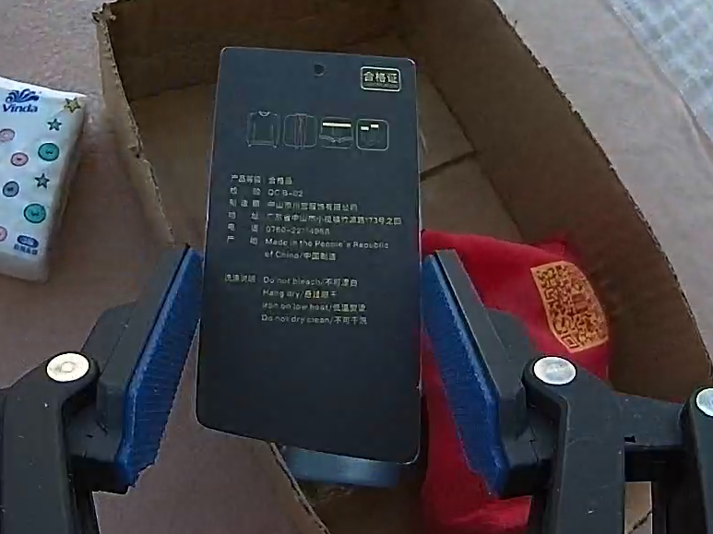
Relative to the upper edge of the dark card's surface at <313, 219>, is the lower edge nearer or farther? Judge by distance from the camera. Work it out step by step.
Normal (right, down, forward): x=0.10, y=-0.10, z=-0.99
Result: nearer
